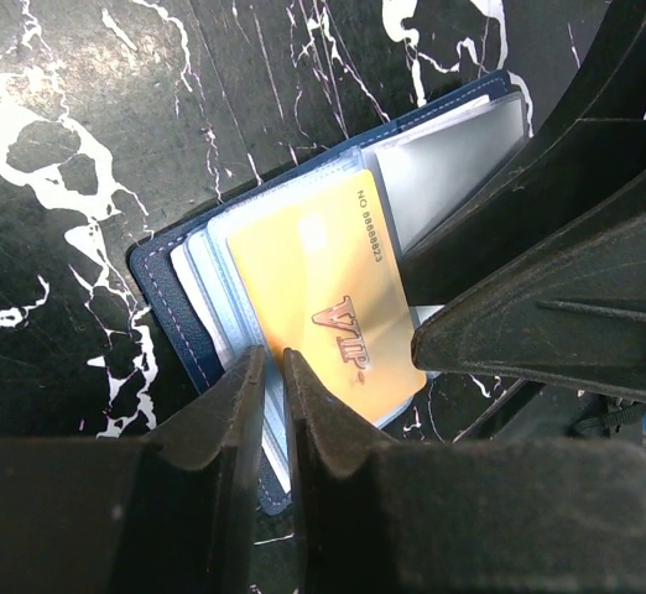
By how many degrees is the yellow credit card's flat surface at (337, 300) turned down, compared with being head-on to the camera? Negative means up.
12
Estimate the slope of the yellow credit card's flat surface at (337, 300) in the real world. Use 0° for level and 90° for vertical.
5 degrees.
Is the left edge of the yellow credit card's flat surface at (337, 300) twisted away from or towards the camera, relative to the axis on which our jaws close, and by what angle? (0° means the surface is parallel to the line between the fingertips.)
Towards by 26 degrees.
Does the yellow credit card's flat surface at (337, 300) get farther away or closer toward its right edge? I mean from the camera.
Farther away.
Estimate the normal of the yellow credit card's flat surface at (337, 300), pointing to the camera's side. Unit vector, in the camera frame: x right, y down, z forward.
x=0.53, y=0.16, z=-0.83
